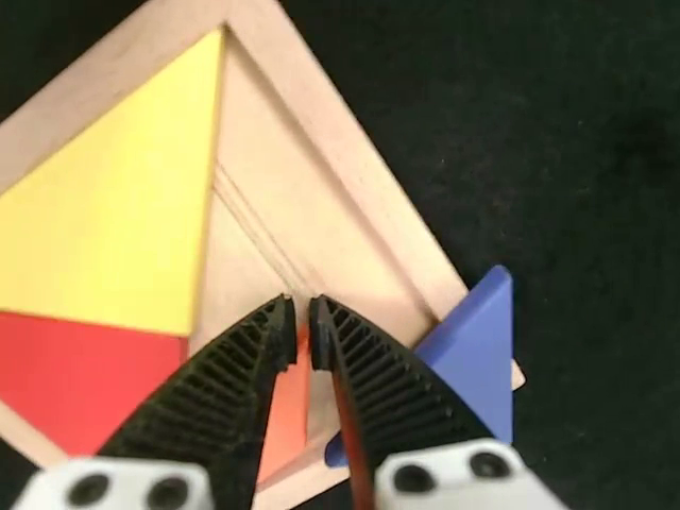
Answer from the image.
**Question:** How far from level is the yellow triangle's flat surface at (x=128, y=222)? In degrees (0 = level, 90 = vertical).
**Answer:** 1°

